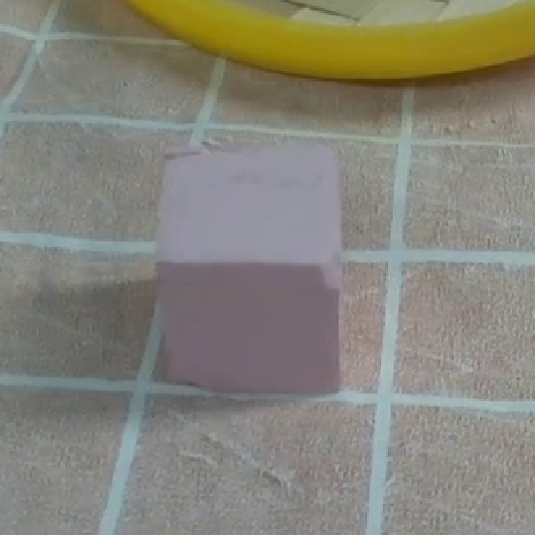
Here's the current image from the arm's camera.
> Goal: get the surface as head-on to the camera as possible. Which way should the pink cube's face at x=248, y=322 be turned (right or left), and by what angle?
Turn it 6° right.
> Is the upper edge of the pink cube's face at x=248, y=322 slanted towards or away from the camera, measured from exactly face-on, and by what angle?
44° towards.
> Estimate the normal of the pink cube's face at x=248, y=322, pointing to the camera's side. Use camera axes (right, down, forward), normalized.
x=-0.06, y=0.67, z=-0.74
